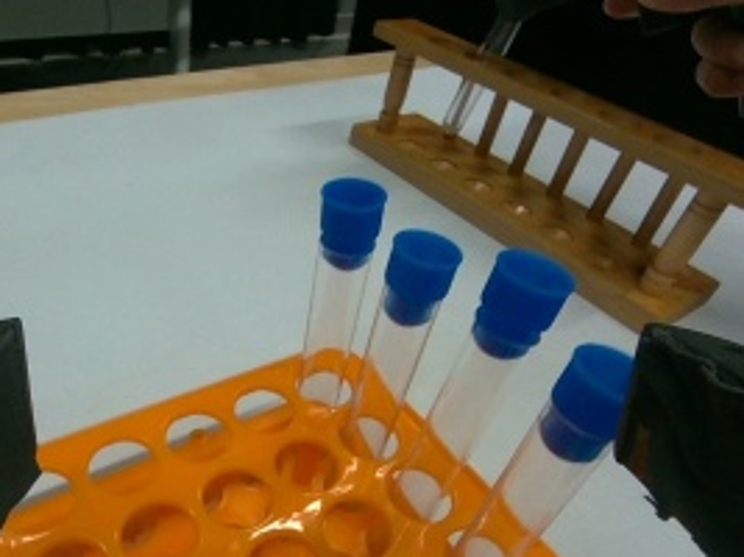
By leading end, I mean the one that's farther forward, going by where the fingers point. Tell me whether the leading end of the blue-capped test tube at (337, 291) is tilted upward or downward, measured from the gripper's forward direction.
down
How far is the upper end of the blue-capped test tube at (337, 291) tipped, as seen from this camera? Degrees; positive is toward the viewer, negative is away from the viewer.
39
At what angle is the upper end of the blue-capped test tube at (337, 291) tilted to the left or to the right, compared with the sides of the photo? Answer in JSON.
{"direction": "right", "degrees": 13}
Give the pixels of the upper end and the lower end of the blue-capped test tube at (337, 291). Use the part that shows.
(363, 179) and (312, 400)
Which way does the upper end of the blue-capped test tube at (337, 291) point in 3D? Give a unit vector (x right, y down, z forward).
x=0.21, y=-0.78, z=-0.59
